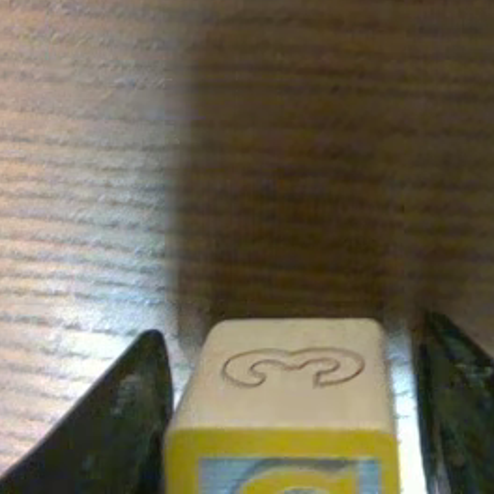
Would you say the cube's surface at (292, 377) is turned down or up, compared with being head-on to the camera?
up
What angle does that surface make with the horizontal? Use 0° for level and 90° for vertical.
89°
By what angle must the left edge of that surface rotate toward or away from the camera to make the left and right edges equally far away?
turn it 3° toward the camera
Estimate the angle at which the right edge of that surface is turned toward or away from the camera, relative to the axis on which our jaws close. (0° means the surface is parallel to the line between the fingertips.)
2° toward
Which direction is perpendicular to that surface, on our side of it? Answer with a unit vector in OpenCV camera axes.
[-0.05, -0.95, -0.32]
